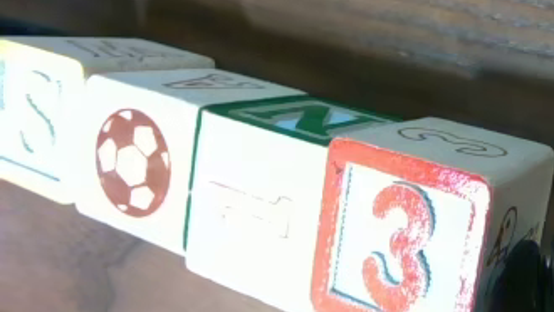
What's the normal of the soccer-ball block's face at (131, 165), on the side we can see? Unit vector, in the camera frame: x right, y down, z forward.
(-0.70, 0.13, -0.70)

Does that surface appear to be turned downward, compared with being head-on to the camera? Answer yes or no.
Yes.

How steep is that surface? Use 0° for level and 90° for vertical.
0°.

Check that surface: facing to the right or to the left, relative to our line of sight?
To the left.

